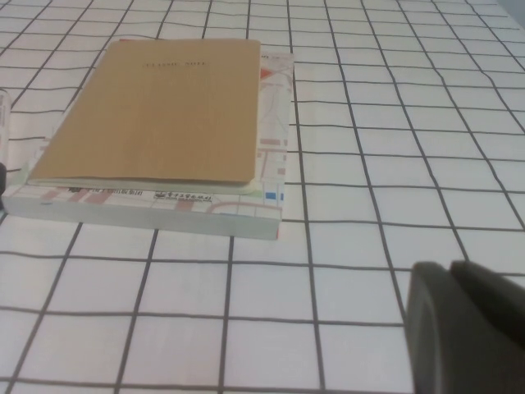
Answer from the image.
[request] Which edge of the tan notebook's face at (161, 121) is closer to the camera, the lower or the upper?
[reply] the lower edge
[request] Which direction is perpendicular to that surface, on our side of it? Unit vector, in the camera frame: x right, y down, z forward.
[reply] x=0.02, y=-0.76, z=-0.65
